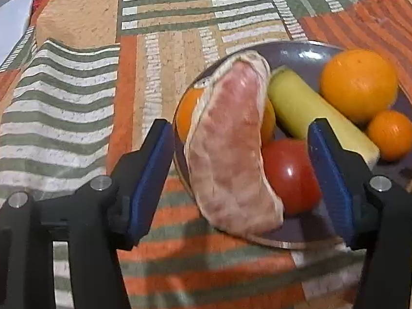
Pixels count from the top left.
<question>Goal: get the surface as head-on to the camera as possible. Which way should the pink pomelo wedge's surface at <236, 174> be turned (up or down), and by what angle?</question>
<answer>Turn it 19 degrees up</answer>
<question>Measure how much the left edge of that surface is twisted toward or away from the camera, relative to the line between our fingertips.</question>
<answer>4 degrees toward</answer>
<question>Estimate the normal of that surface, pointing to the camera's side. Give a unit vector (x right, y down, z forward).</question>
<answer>x=-0.04, y=0.26, z=-0.96</answer>
